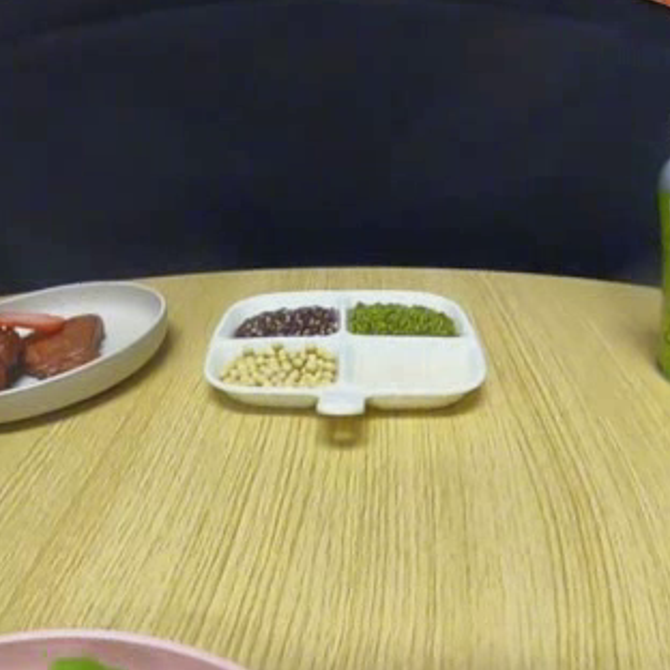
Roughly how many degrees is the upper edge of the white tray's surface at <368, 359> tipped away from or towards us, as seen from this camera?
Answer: 64 degrees away
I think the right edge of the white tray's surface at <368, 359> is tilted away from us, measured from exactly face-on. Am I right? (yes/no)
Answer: No
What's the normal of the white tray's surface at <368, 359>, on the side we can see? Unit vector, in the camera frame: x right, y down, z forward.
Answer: [-0.12, -0.91, -0.40]
